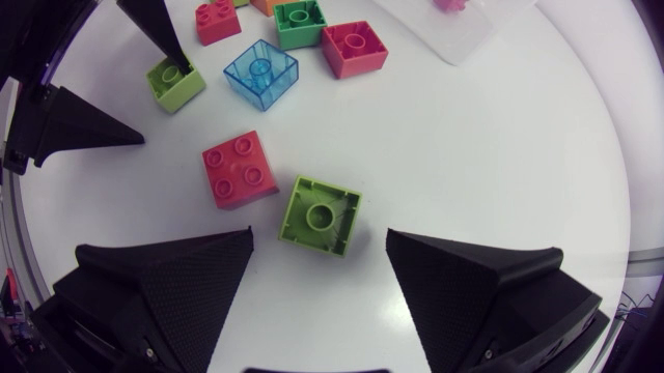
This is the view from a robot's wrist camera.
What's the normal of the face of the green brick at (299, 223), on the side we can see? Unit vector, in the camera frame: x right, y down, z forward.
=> (0.17, -0.23, -0.96)
